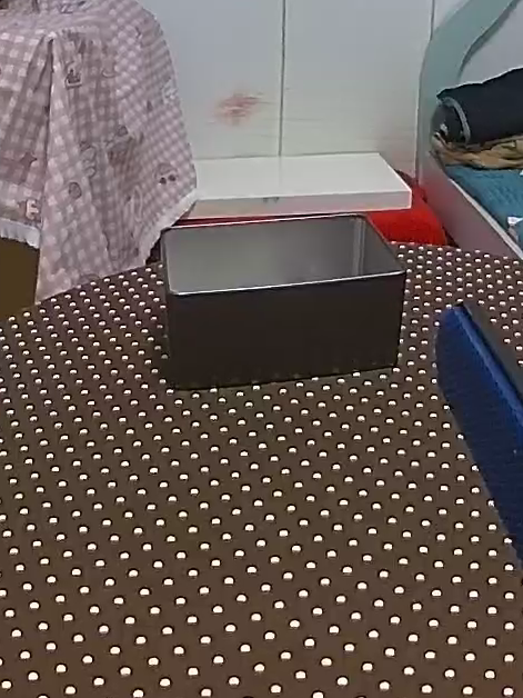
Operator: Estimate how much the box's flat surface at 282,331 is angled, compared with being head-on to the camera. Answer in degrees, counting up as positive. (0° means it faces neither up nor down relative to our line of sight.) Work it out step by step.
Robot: Normal (right, down, forward): x=0.18, y=0.53, z=-0.83
Result: -31
